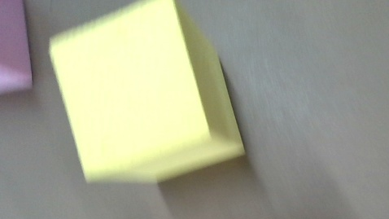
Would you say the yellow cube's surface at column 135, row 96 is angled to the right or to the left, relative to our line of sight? To the left.
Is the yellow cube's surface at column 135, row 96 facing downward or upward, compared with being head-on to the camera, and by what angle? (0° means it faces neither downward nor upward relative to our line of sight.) Upward by 16 degrees.
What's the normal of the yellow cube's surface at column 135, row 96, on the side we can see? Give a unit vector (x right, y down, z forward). [-0.36, -0.21, -0.91]
